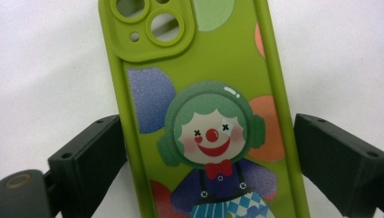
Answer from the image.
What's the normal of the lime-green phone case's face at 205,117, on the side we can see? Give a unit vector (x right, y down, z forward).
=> x=0.03, y=-0.01, z=-1.00
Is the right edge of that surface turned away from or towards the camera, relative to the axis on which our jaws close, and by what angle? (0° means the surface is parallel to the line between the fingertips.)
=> 1° away
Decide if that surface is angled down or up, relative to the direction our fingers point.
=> up
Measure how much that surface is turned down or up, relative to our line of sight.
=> 2° down
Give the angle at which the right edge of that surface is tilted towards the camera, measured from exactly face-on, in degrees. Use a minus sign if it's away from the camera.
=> -5
